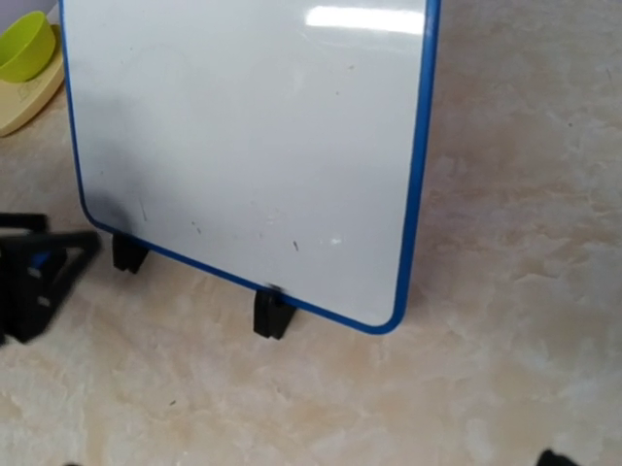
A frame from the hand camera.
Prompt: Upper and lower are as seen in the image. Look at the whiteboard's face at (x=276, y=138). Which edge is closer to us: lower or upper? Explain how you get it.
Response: Normal (right, down, forward): x=-0.53, y=0.34, z=-0.77
Result: upper

